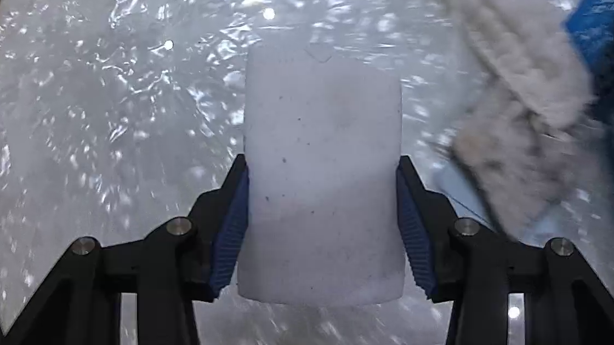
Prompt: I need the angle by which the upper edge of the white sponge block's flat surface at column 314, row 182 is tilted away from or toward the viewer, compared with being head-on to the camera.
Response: Toward by 2 degrees

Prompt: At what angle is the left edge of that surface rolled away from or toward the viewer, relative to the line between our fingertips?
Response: Toward by 2 degrees

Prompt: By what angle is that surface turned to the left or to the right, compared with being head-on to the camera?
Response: Right by 2 degrees

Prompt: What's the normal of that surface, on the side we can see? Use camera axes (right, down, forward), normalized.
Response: [0.01, 0.01, -1.00]

